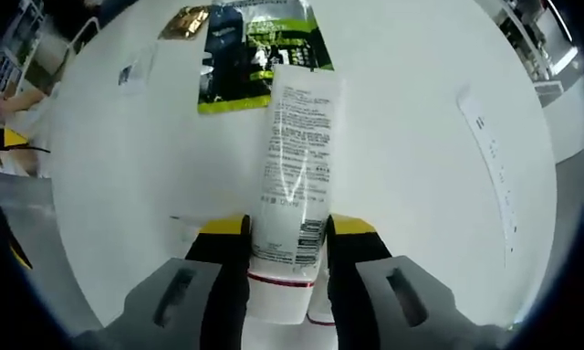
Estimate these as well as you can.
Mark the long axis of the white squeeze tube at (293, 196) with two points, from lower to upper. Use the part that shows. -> (275, 322) and (308, 66)
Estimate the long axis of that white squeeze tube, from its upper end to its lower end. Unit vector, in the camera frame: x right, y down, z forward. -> x=-0.12, y=0.97, z=-0.22
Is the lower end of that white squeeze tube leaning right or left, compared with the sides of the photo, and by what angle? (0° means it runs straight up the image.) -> Left by 7 degrees.
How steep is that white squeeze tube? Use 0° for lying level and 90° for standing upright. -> 7 degrees.
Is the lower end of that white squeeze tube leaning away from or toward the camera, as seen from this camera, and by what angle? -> Toward the camera by 10 degrees.
